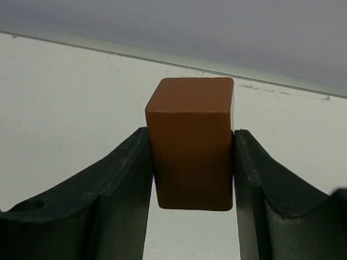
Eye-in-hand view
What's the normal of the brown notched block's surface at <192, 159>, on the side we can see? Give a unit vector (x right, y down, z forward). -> x=-0.18, y=0.53, z=-0.83
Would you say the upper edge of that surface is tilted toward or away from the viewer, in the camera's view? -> toward
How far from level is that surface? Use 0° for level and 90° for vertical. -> 64°
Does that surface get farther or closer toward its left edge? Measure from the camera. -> farther
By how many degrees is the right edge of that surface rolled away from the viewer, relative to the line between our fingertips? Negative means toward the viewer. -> -6
